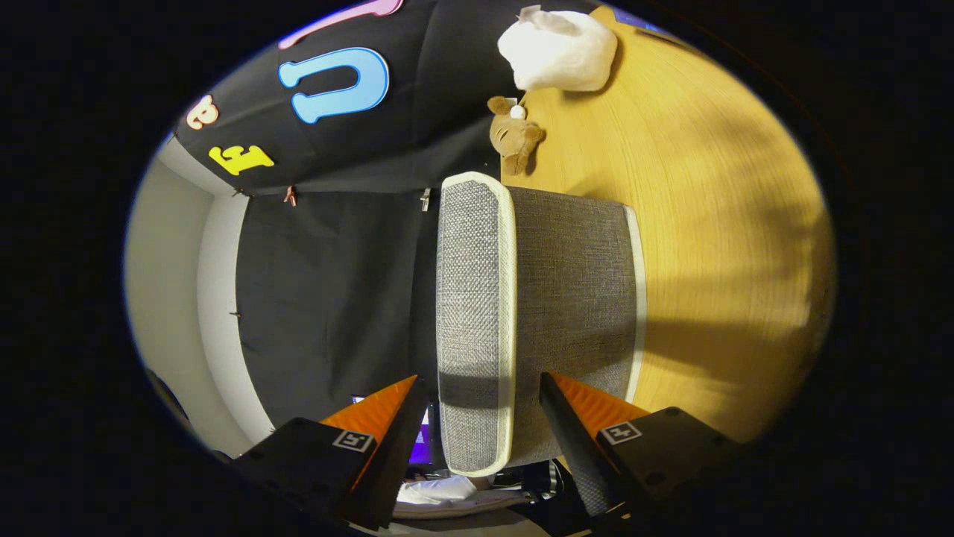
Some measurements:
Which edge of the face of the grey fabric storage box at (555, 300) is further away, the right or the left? Right.
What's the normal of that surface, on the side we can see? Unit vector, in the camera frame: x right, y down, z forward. x=0.26, y=-0.12, z=-0.96
